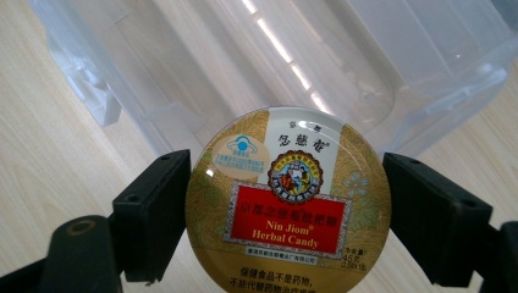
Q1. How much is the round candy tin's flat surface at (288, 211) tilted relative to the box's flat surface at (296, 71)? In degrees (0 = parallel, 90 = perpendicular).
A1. 3°

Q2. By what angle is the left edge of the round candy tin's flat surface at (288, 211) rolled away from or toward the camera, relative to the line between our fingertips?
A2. Away by 1°

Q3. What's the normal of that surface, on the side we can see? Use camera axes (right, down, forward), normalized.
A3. x=-0.01, y=0.03, z=-1.00

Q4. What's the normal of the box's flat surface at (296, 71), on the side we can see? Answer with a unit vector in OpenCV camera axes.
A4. x=0.03, y=-0.01, z=-1.00

